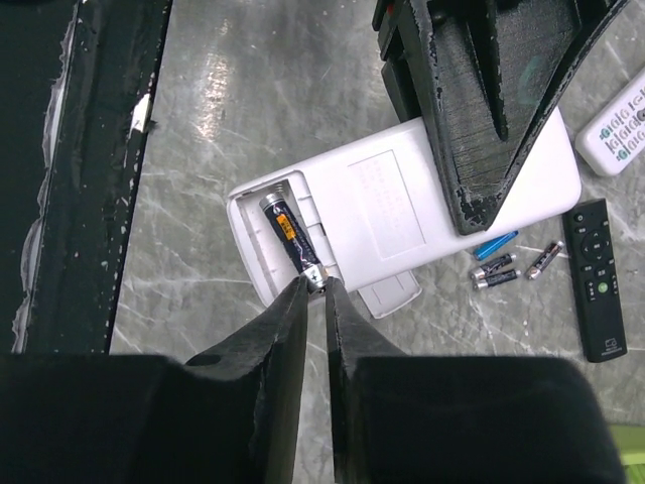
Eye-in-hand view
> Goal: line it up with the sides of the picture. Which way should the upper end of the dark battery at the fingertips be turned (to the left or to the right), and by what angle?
Turn it right by 31 degrees
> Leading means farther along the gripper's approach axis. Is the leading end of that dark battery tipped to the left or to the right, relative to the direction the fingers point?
Left
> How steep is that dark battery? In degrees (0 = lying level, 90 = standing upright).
12 degrees
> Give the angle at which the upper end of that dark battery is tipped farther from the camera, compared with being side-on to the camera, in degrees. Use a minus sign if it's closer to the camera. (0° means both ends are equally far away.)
5
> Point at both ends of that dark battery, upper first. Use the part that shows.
(267, 195) and (323, 289)
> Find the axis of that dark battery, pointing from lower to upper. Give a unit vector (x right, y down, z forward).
x=-0.51, y=-0.86, z=0.06
